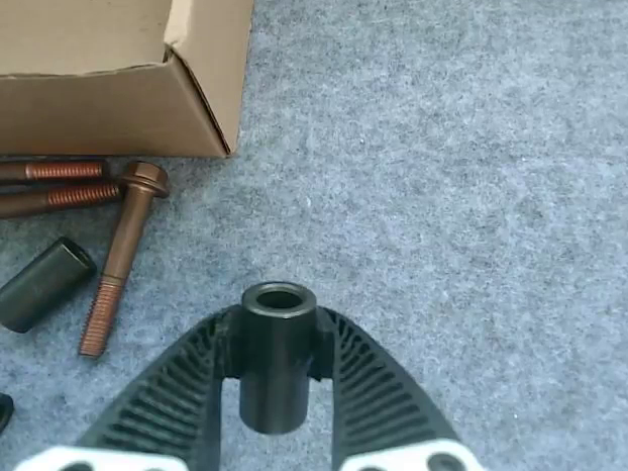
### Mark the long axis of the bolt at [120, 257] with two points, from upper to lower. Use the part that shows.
[149, 163] and [89, 356]

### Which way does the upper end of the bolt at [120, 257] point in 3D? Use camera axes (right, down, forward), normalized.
(0.21, -0.96, 0.20)

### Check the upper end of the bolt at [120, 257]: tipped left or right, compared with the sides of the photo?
Right.

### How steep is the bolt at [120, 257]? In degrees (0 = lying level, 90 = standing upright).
4°.

